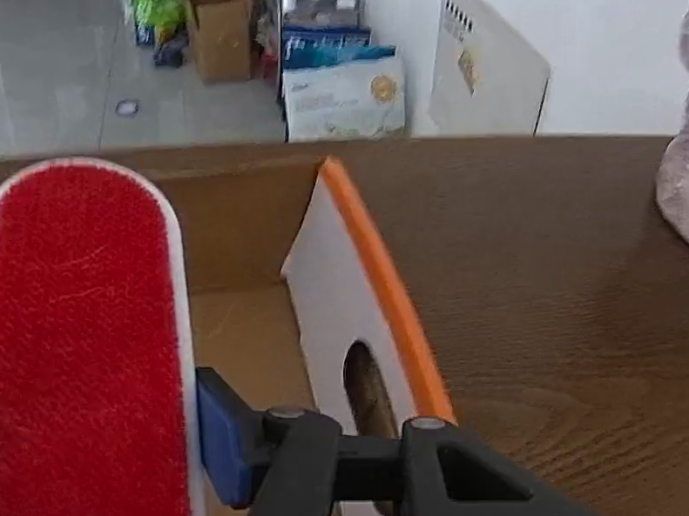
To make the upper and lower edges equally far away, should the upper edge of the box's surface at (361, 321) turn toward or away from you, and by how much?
turn it 3° toward me
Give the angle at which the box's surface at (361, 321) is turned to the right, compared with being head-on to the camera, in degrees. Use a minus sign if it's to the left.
-62
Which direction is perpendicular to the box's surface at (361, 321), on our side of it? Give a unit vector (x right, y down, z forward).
[-0.90, -0.05, -0.44]
